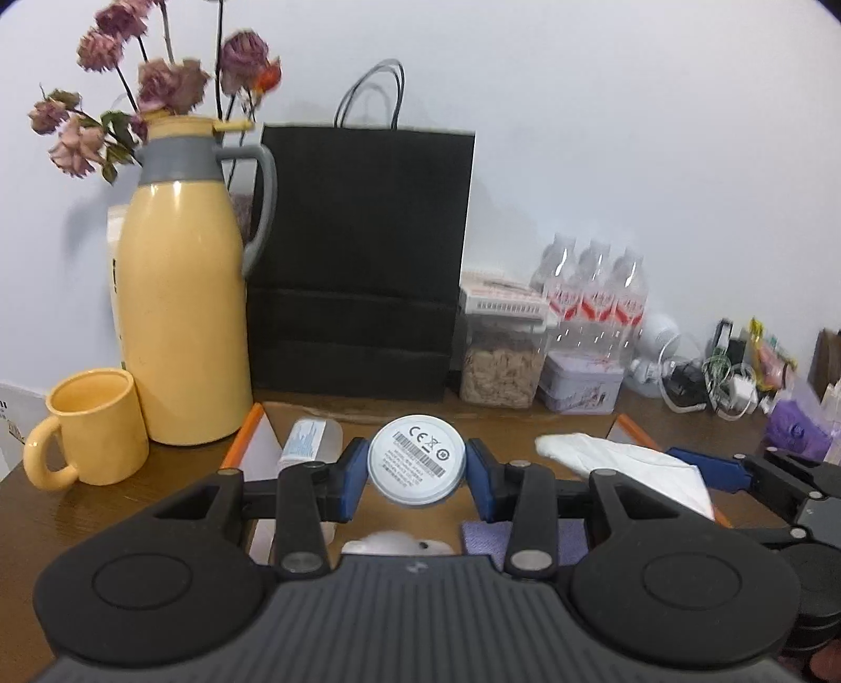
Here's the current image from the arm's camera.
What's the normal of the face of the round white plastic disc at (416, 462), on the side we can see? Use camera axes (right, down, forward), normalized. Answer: [-0.03, -0.61, -0.79]
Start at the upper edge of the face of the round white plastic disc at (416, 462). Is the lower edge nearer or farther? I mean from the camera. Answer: nearer
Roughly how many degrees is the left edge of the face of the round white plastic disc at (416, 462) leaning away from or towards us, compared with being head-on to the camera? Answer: 2° away from us
